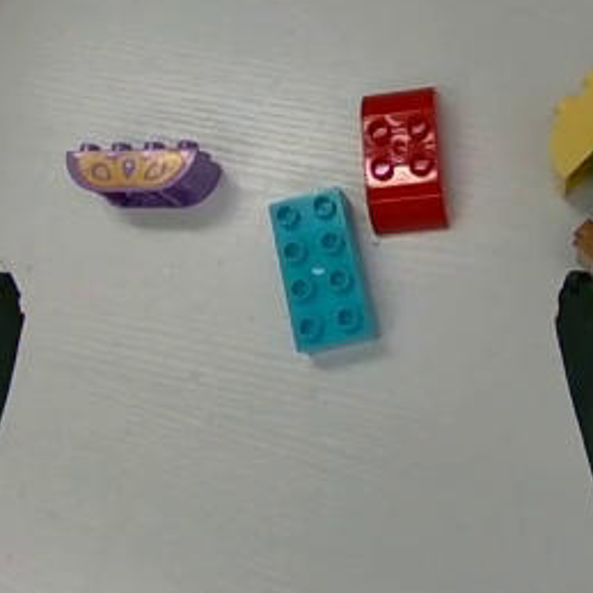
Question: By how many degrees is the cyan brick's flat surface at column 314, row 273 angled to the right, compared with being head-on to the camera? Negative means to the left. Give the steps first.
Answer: Normal (right, down, forward): (-0.23, -0.14, -0.96)
Result: -12

